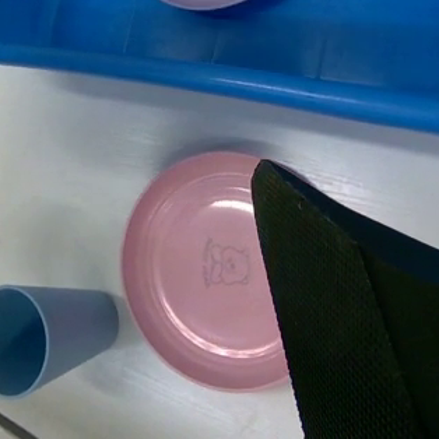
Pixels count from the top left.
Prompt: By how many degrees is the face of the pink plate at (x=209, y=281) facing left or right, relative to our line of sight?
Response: Left by 22 deg.

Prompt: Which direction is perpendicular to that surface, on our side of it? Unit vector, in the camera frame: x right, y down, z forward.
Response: [-0.35, -0.02, -0.94]

